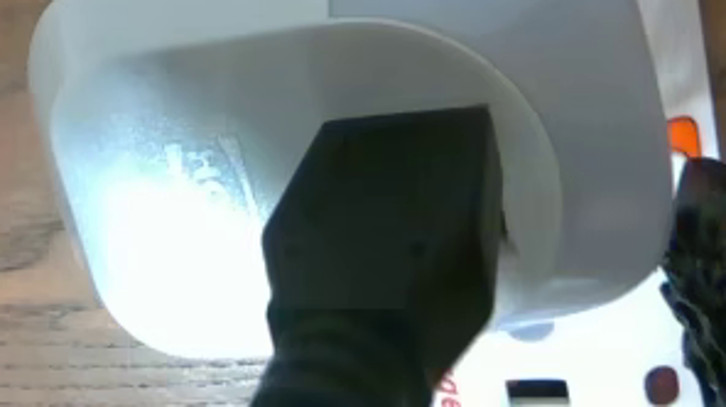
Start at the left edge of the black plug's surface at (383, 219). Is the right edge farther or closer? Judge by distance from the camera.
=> closer
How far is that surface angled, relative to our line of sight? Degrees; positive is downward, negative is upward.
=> -61
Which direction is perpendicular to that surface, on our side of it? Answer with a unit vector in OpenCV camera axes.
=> (-0.13, -0.87, -0.47)
